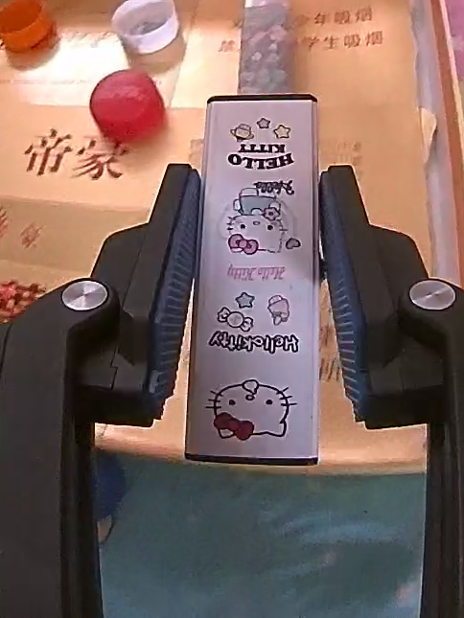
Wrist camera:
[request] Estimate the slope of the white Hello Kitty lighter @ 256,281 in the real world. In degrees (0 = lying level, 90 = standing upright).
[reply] 9 deg
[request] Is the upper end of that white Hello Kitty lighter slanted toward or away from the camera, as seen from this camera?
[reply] away from the camera
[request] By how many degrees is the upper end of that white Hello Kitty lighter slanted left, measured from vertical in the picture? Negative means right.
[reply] -2
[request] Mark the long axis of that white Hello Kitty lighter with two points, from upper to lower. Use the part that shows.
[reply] 262,95 and 250,464
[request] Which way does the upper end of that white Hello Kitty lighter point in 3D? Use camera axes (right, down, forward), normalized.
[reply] [0.05, -0.99, 0.15]
